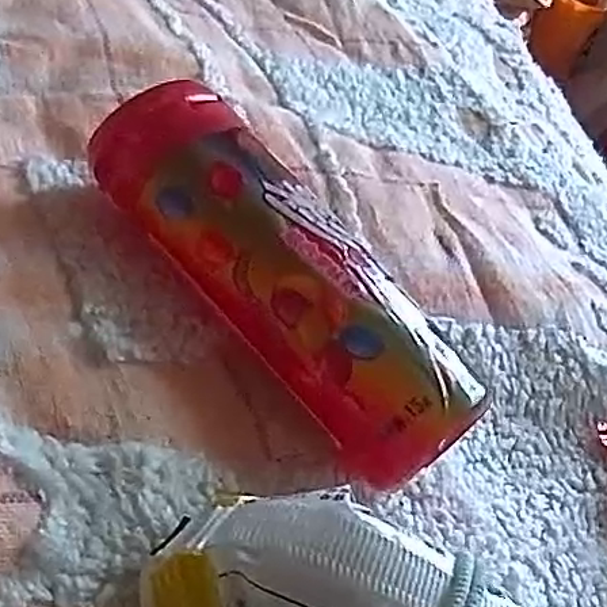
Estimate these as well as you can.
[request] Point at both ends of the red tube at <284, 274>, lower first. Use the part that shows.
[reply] <437, 459> and <132, 93>
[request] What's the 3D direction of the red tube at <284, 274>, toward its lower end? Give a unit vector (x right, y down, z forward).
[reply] (0.63, 0.76, -0.19)
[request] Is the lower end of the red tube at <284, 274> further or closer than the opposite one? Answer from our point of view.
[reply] Closer.
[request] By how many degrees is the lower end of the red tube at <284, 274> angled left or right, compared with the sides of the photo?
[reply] 40 degrees right.
